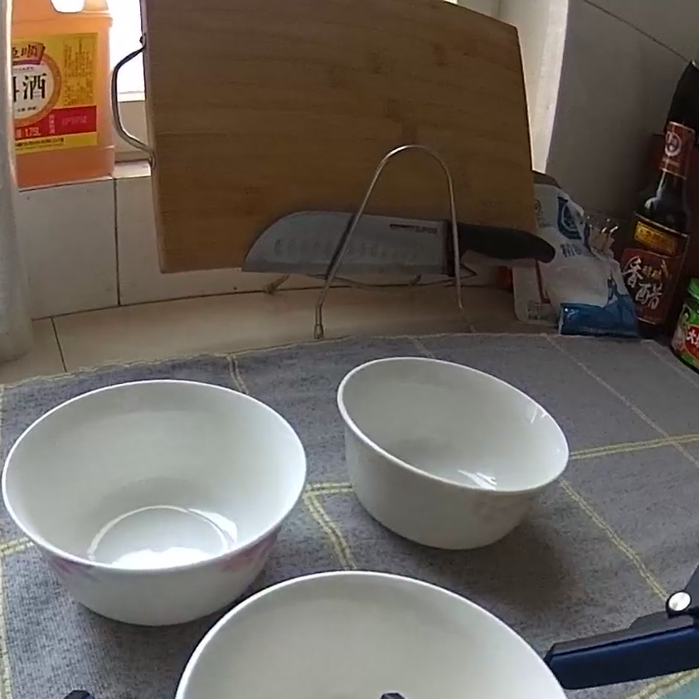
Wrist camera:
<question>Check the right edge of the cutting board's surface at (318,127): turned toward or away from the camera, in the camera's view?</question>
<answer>away</answer>
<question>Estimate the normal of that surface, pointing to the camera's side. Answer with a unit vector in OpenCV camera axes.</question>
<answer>x=0.54, y=0.11, z=-0.83</answer>
